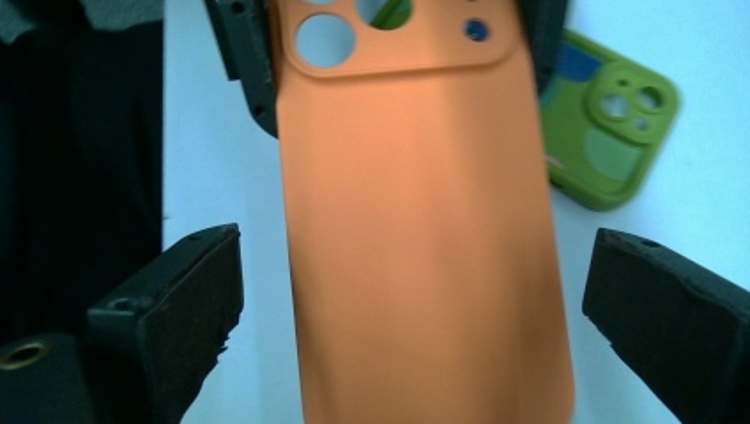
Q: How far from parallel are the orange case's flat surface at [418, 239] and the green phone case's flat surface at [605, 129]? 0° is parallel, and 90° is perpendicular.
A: 7°
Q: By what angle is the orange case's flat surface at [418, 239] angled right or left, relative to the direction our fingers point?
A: 7° right
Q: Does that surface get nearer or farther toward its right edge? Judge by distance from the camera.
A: Farther
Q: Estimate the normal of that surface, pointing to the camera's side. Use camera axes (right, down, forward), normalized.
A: (0.11, -0.15, -0.98)
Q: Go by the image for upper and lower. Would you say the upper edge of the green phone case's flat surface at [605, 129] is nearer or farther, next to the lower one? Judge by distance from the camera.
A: Farther
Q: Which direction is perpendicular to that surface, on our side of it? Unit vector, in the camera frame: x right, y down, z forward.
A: (0.00, -0.20, -0.98)
